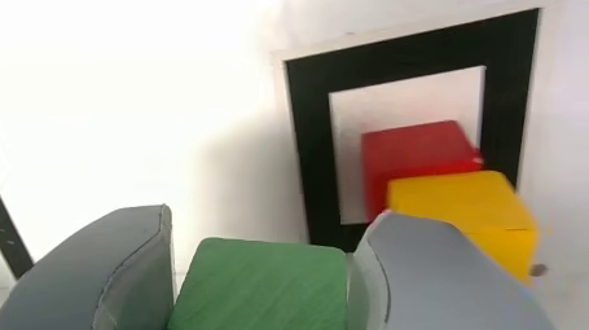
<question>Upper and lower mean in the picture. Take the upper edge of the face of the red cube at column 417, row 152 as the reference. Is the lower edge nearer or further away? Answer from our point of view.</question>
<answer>nearer</answer>
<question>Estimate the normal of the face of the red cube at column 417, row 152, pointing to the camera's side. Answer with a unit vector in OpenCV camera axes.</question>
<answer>[-0.15, -0.87, -0.46]</answer>
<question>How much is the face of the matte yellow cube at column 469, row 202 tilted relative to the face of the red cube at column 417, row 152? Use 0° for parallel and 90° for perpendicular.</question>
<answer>3 degrees</answer>
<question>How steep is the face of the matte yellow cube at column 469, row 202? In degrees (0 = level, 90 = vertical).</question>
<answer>88 degrees</answer>
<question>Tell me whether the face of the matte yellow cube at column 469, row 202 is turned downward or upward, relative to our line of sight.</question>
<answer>up</answer>
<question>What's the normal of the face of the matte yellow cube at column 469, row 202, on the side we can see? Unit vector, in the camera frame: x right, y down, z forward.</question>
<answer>[-0.11, -0.88, -0.46]</answer>
